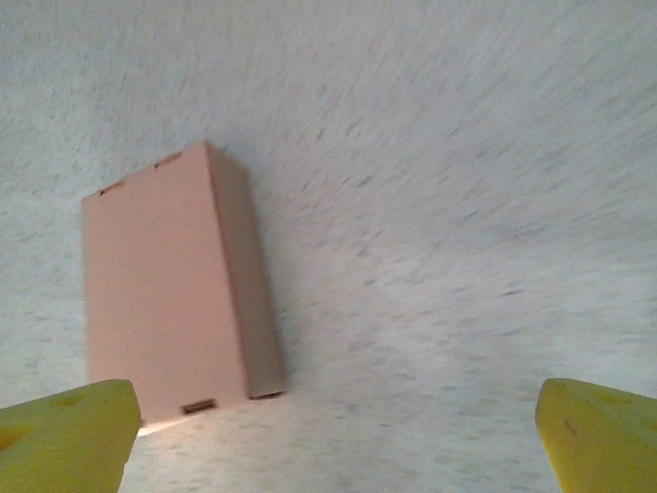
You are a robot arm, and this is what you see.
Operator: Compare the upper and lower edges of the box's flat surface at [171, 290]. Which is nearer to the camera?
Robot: lower
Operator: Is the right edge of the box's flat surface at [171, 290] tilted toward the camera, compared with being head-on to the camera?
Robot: yes
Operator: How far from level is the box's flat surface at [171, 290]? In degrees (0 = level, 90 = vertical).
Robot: 1°
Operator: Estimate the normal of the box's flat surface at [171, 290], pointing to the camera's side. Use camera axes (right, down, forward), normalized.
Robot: (-0.33, -0.23, -0.92)
